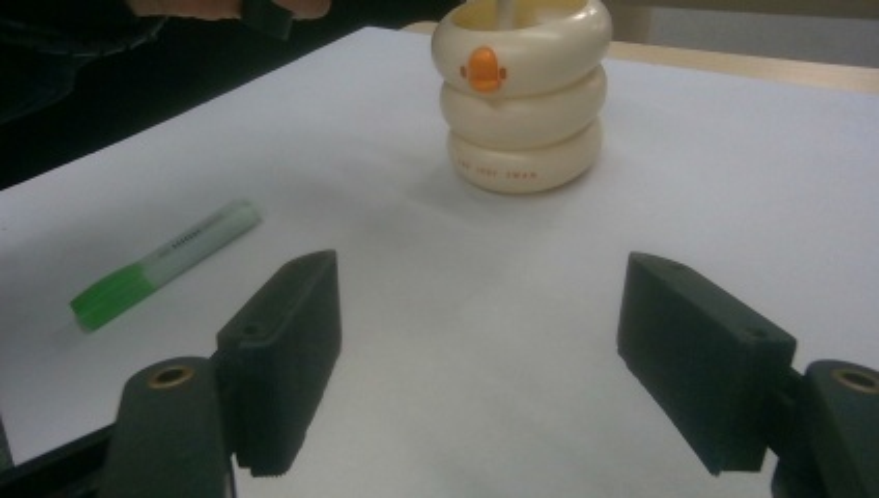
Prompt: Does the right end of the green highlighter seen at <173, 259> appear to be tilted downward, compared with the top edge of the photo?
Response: No

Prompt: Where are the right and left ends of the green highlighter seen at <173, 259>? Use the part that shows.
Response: <254, 206> and <77, 321>

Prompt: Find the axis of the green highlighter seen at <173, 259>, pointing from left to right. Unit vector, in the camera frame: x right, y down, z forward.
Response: [0.66, -0.59, 0.47]

